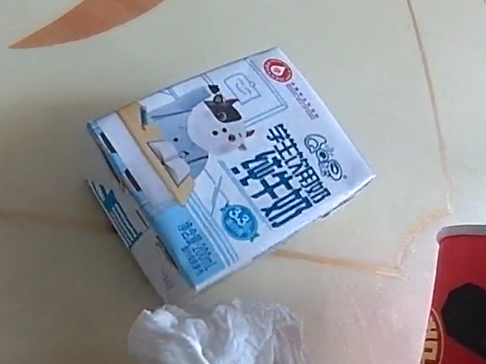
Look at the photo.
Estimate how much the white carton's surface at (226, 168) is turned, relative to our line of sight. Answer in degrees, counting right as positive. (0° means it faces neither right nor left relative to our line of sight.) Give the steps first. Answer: Normal (right, down, forward): (0.33, -0.40, -0.85)
Result: 19
